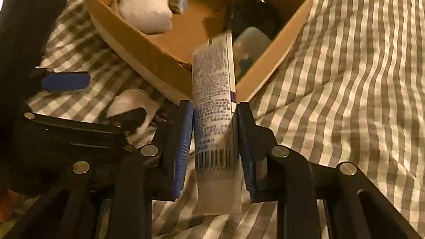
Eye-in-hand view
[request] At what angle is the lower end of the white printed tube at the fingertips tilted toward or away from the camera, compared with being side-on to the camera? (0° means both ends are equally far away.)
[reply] 18 degrees toward.
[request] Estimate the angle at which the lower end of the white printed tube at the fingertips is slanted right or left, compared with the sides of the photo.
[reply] 3 degrees right.
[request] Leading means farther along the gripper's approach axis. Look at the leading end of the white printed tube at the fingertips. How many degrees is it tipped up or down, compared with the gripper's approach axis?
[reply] 41 degrees up.
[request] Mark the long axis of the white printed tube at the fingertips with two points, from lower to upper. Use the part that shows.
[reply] (221, 214) and (210, 31)
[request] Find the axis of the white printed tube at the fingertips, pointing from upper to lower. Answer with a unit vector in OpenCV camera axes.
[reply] x=0.05, y=0.96, z=-0.28
